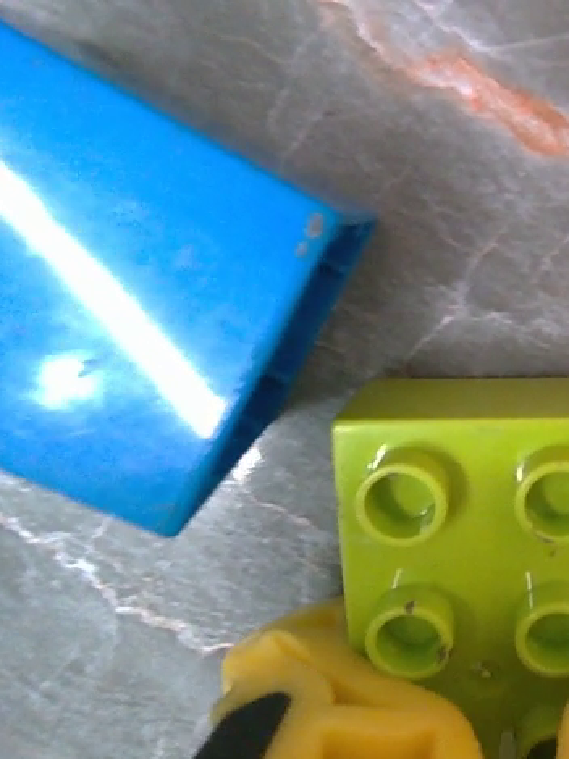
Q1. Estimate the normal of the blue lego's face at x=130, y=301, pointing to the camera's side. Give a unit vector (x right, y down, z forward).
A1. (-0.22, 0.24, -0.95)

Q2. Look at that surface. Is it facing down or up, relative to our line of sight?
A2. Down

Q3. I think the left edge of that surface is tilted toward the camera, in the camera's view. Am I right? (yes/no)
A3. No

